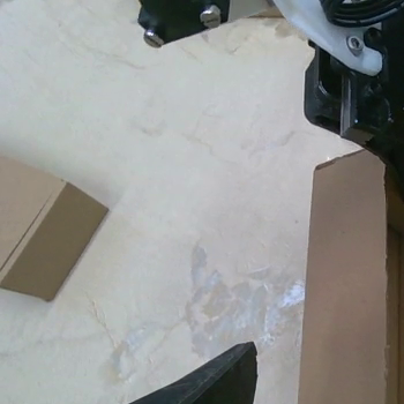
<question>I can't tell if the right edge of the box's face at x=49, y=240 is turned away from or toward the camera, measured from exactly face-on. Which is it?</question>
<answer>away from the camera</answer>
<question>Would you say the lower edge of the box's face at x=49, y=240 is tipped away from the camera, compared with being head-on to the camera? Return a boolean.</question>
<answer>true</answer>
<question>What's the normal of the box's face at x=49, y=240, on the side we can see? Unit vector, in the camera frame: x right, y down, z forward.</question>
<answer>[0.78, 0.30, -0.55]</answer>
